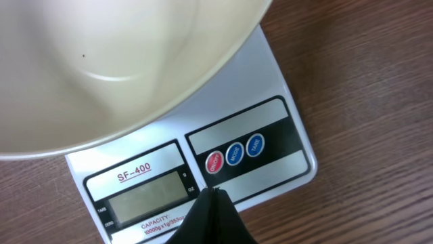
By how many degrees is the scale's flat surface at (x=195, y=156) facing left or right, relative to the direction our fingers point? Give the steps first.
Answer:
Normal (right, down, forward): (0.02, 0.05, -1.00)
Fingers: (0.00, -0.44, 0.90)
Result: Right by 1°
